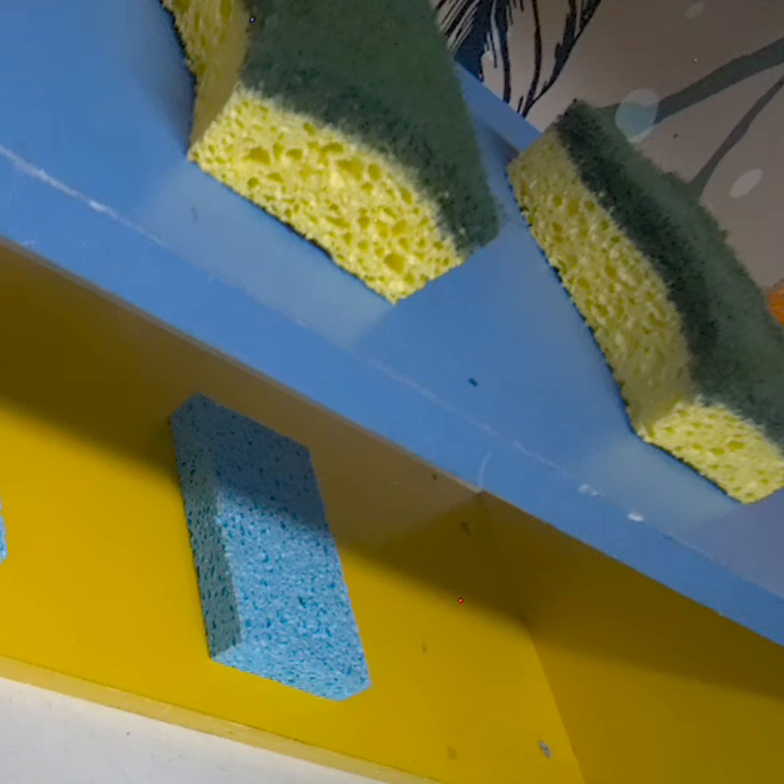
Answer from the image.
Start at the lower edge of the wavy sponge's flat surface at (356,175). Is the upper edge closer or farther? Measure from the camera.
Closer.

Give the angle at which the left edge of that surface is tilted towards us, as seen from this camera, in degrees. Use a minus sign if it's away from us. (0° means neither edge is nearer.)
16

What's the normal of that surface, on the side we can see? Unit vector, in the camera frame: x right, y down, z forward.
x=0.24, y=0.69, z=-0.68

